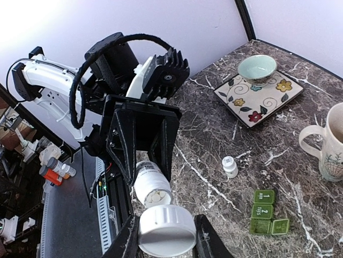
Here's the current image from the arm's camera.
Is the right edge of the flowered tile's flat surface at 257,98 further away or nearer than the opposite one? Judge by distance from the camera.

Nearer.

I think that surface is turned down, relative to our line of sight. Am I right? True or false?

False.

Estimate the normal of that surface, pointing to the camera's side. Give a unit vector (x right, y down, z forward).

[-0.46, -0.61, -0.65]

